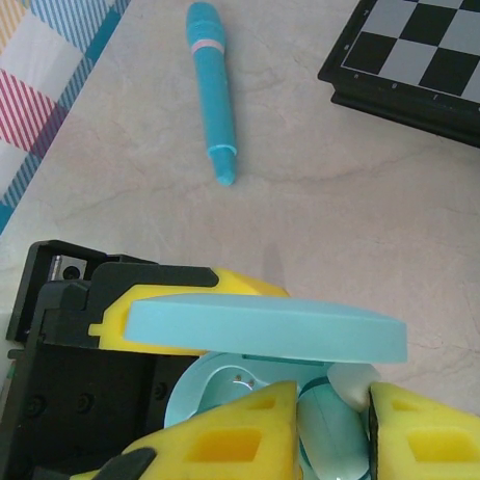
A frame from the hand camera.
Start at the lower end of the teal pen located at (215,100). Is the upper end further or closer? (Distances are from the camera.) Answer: further
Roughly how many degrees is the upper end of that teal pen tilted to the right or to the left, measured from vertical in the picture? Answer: left by 9 degrees
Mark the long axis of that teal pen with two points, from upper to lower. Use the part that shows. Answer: (199,2) and (228,184)
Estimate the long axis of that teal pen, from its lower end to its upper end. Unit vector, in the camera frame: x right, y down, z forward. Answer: [-0.15, -0.94, 0.32]
